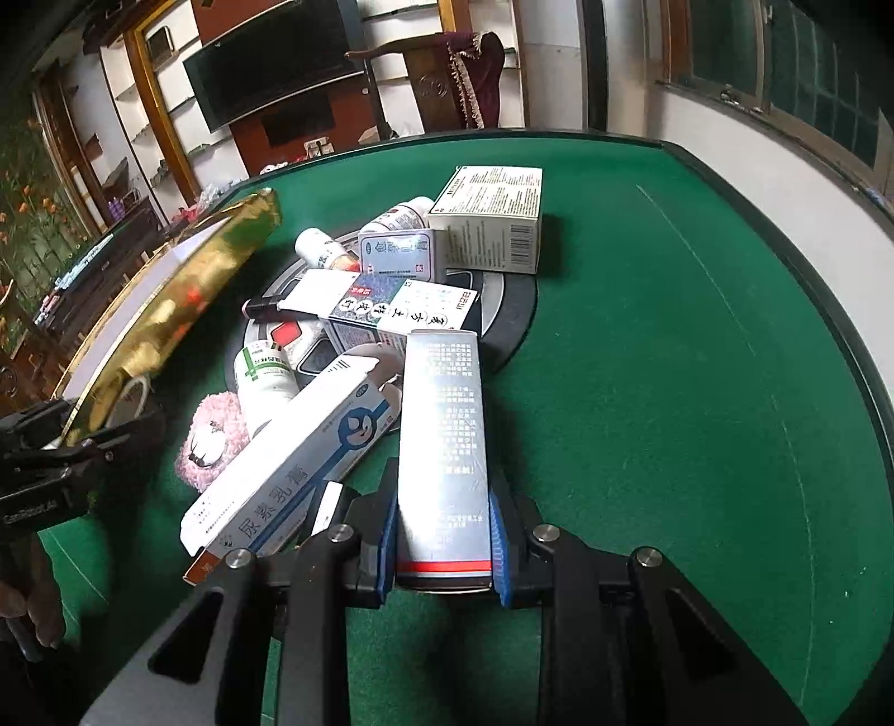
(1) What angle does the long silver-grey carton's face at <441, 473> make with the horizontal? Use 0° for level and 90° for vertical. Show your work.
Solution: Normal (right, down, forward): (0.01, -0.63, -0.77)
Up: (-0.13, -0.62, -0.77)
Result: 8 deg
